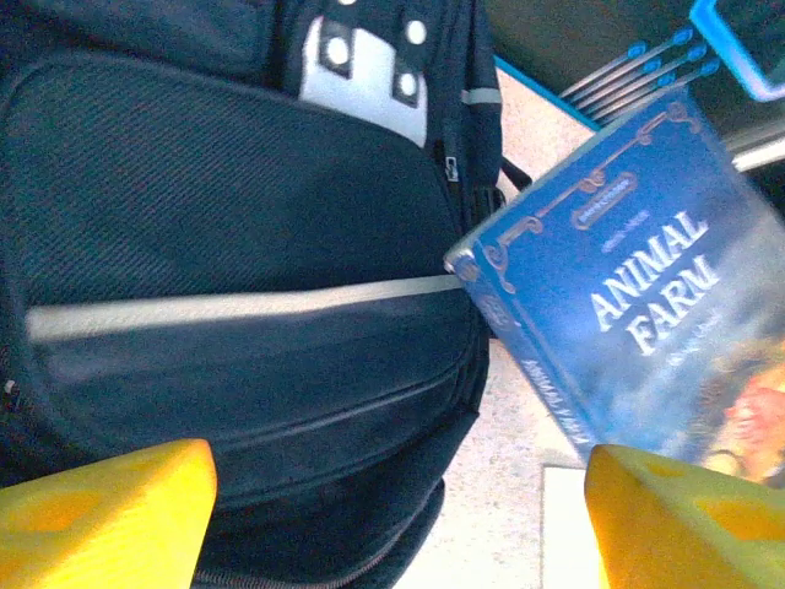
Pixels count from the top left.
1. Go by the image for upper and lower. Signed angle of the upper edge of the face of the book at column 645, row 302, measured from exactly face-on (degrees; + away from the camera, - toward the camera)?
12
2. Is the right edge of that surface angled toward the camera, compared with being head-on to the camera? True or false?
False.
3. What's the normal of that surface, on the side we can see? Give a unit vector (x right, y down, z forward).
(0.34, -0.15, -0.93)
